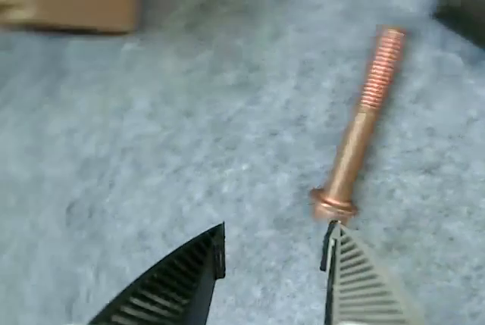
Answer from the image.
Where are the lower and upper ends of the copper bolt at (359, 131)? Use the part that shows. (325, 220) and (397, 28)
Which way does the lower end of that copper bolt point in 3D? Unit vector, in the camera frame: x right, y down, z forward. [-0.24, 0.92, 0.30]
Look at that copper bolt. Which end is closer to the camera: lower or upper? upper
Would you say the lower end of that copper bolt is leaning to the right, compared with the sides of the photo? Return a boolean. false
